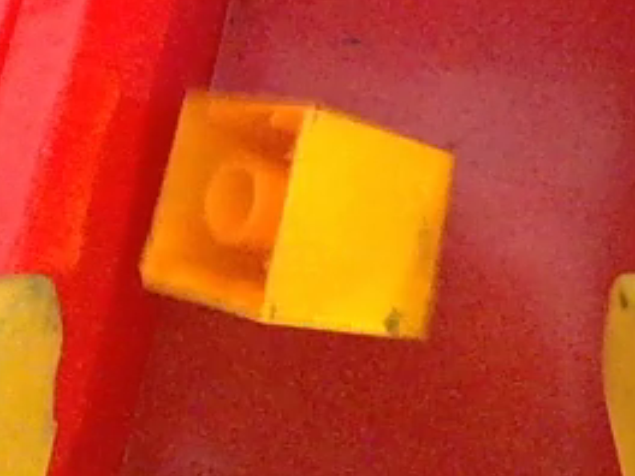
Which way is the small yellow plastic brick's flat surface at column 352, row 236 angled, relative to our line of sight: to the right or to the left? Right.
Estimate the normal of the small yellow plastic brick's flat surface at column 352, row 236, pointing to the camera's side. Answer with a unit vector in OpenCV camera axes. [0.79, 0.17, -0.58]
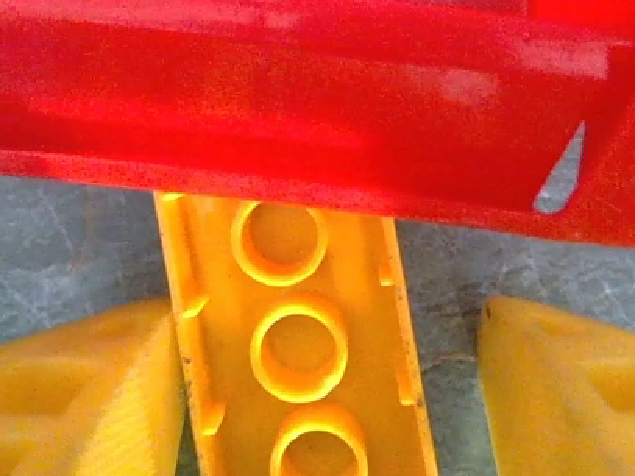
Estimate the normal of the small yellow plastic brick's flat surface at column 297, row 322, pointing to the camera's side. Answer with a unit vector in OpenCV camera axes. [-0.12, 0.18, -0.98]
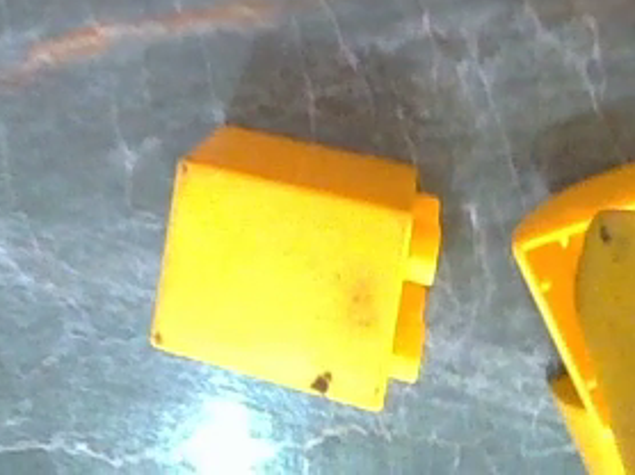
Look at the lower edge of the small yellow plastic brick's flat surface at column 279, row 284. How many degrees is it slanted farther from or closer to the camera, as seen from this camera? 20 degrees farther.
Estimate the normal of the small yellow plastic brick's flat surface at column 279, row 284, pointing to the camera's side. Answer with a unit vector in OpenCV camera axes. [-0.13, 0.30, -0.95]
